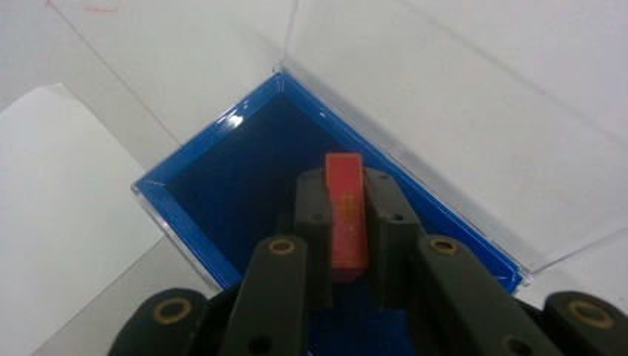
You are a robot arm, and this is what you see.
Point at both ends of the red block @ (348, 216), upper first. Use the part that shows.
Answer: (345, 152) and (352, 282)
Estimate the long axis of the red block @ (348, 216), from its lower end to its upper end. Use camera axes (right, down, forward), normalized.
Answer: x=0.00, y=-0.89, z=0.45
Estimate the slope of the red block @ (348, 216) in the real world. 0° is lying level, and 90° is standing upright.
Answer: 5 degrees
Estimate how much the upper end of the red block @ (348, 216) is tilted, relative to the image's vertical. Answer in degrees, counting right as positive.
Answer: -3
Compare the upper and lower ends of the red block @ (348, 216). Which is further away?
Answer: the upper end
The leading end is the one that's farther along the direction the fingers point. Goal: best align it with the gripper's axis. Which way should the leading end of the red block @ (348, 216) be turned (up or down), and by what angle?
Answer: turn it 45 degrees down
